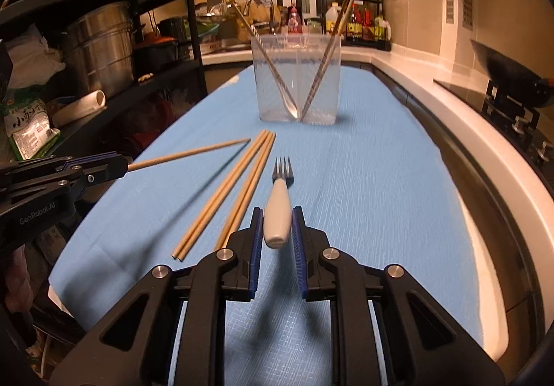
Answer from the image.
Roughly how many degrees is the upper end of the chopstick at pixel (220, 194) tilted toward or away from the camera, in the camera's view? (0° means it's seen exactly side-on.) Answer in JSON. {"direction": "away", "degrees": 38}
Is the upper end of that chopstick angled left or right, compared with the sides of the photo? Right
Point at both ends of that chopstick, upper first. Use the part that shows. (267, 130) and (175, 259)
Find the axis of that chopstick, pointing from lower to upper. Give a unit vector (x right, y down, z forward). [0.32, -0.68, 0.65]
